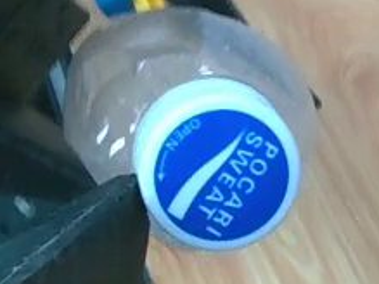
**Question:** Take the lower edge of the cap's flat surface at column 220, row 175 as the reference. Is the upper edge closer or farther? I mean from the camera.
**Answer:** Closer

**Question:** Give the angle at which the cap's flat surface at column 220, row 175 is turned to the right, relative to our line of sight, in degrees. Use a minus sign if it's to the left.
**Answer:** 5

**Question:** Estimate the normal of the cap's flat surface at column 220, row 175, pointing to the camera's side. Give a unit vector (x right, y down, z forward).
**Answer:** (0.04, 0.18, -0.98)

